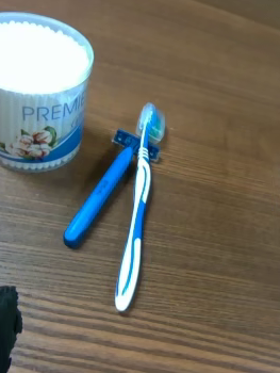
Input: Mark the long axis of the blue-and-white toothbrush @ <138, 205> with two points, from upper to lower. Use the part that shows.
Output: <152, 104> and <124, 312>
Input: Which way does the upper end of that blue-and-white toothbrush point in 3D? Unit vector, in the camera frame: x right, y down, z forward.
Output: x=0.11, y=-0.81, z=0.58
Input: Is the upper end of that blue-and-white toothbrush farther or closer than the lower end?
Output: farther
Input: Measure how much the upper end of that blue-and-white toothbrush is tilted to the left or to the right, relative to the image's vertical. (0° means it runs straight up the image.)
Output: 8 degrees right
